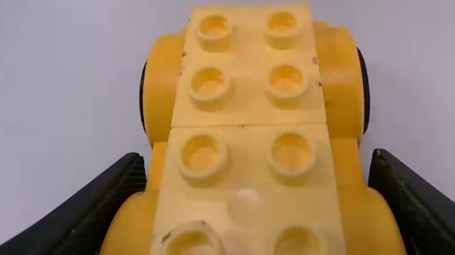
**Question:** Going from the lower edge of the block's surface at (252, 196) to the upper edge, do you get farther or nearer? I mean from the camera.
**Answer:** farther

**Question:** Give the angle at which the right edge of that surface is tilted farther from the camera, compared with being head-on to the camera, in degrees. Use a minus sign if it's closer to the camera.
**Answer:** -1

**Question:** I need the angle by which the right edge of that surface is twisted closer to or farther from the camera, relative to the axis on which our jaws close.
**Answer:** 0 degrees

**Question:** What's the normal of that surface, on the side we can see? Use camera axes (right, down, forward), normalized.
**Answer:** x=-0.08, y=-0.46, z=-0.88

